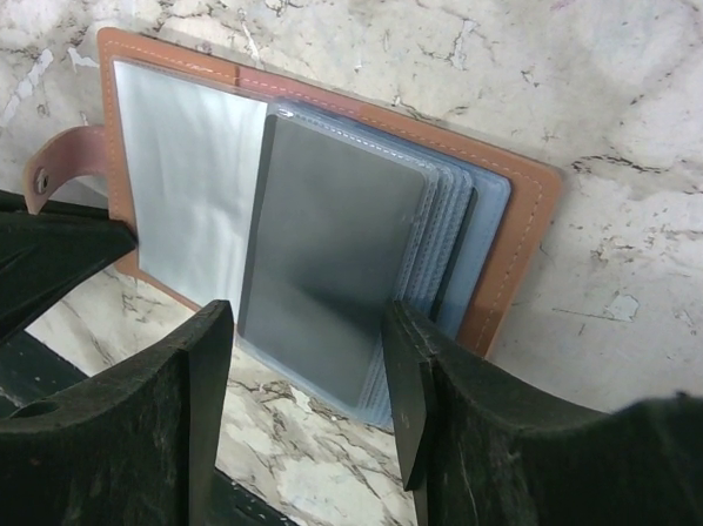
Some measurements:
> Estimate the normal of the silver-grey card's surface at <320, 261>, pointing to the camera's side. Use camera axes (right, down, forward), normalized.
[-0.50, 0.34, -0.80]
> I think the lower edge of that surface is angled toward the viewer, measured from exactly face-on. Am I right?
no
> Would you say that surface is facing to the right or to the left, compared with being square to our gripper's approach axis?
left
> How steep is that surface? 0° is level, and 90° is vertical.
2°
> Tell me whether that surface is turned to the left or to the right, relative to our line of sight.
left
